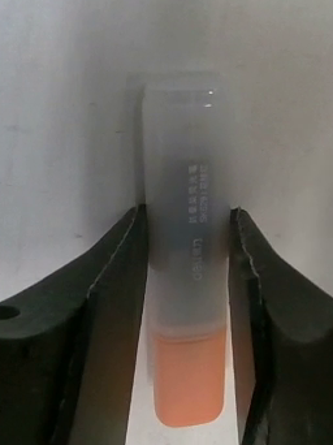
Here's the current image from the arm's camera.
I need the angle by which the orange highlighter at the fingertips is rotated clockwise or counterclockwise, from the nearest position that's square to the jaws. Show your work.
Ends: upper (187, 73); lower (185, 426)
Axis, lower to upper (right, down, forward): [-0.01, -0.89, -0.45]
Fingers: [0.06, -0.84, 0.53]
Result: clockwise by 1 degree
